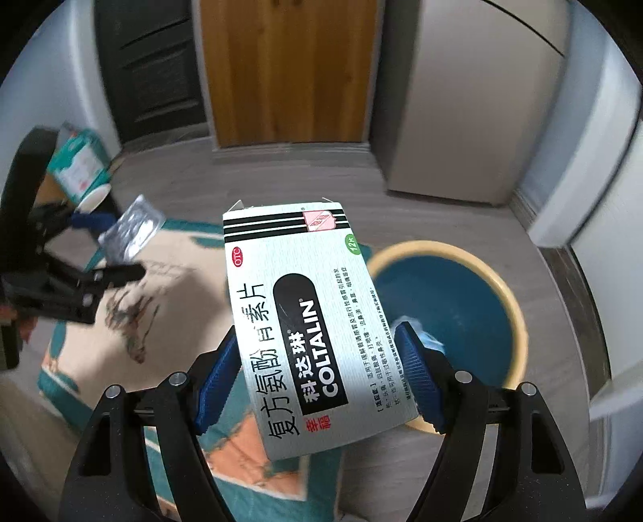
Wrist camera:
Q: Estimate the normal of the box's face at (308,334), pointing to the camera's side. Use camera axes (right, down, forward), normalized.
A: (0.16, -0.47, -0.87)
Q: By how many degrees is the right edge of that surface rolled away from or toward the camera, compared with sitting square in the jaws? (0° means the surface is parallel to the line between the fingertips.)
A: 9° away from the camera
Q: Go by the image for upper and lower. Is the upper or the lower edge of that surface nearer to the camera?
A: the lower edge
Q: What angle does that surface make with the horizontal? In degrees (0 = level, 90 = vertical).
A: 12°
